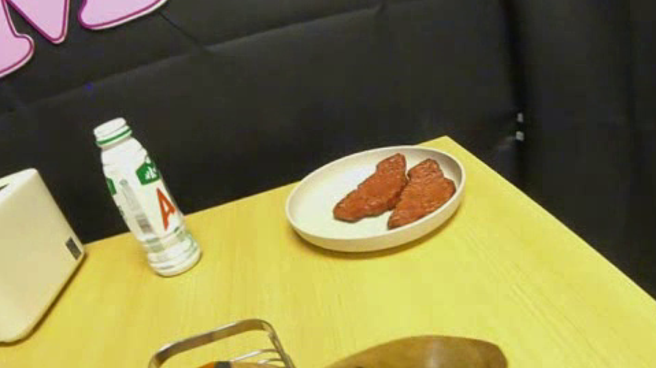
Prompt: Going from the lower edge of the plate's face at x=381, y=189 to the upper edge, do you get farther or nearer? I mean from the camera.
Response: farther

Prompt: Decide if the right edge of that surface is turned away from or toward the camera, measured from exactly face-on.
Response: toward

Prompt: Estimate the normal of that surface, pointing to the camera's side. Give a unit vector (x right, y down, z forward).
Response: x=-0.38, y=-0.82, z=-0.43

